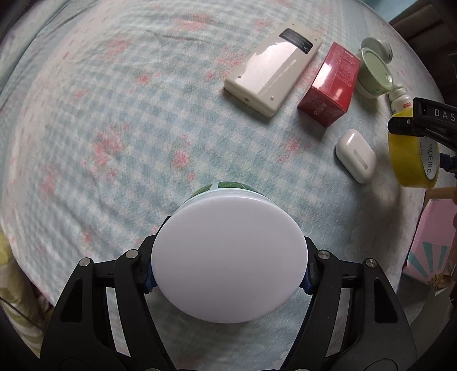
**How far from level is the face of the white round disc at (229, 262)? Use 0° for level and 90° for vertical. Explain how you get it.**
Normal (right, down, forward): x=0.05, y=-0.03, z=-1.00
Up: x=0.09, y=-0.03, z=-1.00
Result: 2°

